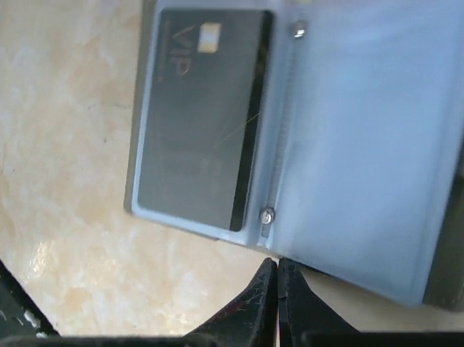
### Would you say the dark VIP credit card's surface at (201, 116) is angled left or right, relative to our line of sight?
Left.

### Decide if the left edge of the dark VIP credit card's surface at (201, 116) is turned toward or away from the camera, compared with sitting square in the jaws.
Away.

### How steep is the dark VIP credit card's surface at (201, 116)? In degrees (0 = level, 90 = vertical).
4°.

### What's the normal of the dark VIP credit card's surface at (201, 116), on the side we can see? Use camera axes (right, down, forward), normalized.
x=-0.51, y=-0.05, z=-0.86

